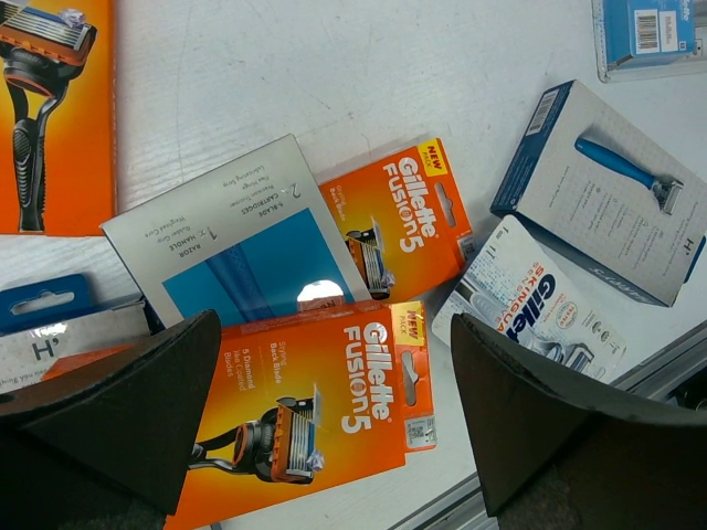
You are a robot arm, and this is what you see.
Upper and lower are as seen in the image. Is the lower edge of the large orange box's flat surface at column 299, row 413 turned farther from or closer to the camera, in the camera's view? Farther
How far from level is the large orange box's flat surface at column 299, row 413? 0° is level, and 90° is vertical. 1 degree
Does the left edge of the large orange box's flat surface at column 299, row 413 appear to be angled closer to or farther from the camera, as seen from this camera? Closer
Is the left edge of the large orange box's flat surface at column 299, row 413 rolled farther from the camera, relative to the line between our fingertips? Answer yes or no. No
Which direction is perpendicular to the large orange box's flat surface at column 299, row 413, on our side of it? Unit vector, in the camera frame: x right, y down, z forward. (0.31, 0.12, -0.94)
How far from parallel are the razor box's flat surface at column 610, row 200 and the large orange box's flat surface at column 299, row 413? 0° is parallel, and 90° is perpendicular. 2 degrees
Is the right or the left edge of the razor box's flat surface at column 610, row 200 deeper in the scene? Right
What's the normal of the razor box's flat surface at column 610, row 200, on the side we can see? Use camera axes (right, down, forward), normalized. (0.29, 0.10, -0.95)
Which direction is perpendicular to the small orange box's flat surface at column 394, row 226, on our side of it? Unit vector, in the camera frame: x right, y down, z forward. (0.29, 0.10, -0.95)
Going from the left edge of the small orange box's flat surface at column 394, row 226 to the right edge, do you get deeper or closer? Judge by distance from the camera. Deeper
